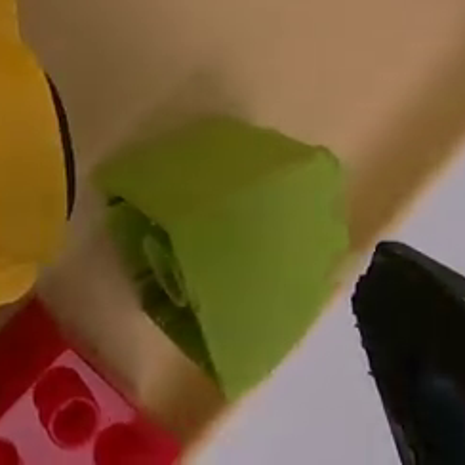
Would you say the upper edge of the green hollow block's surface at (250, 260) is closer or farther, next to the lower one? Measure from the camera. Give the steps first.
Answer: Normal (right, down, forward): (0.47, 0.26, -0.84)
Result: Closer
